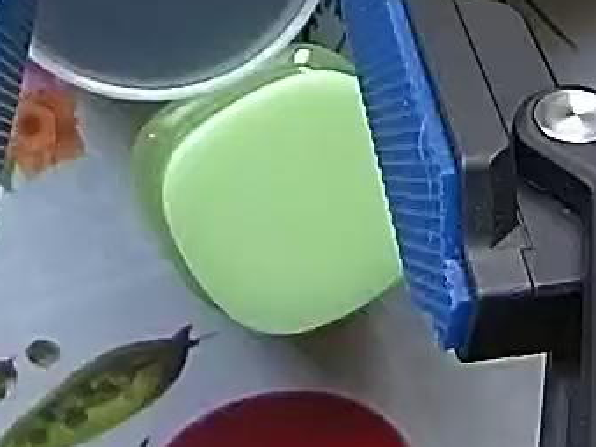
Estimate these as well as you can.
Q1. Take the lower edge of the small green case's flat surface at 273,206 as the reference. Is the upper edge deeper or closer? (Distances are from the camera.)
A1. Closer

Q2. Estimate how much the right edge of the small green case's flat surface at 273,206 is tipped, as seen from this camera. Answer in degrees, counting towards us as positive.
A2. -8

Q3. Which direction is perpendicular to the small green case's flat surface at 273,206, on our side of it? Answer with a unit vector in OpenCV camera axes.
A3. x=0.16, y=0.17, z=-0.97

